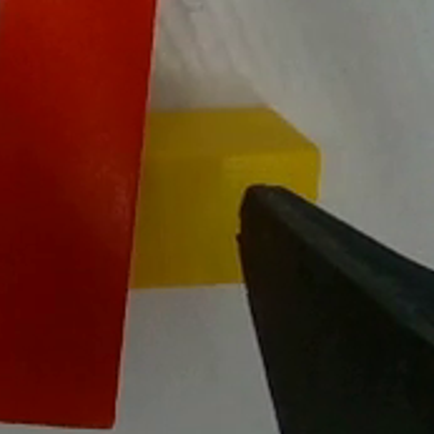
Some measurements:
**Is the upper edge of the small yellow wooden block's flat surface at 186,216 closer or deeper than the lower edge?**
Closer

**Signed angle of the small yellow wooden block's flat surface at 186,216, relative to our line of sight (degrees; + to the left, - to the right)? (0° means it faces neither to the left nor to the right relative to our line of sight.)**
-14

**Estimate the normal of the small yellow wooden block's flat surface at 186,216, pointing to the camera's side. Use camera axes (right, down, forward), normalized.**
(0.26, 0.33, -0.91)

